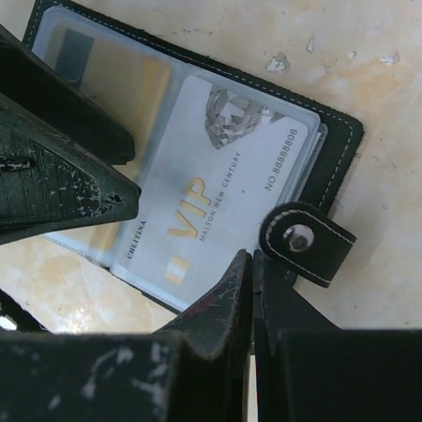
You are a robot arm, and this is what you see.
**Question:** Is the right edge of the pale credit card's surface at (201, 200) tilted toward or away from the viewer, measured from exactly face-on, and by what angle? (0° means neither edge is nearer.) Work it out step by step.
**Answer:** Normal (right, down, forward): x=-0.41, y=0.05, z=-0.91
Result: 26° toward

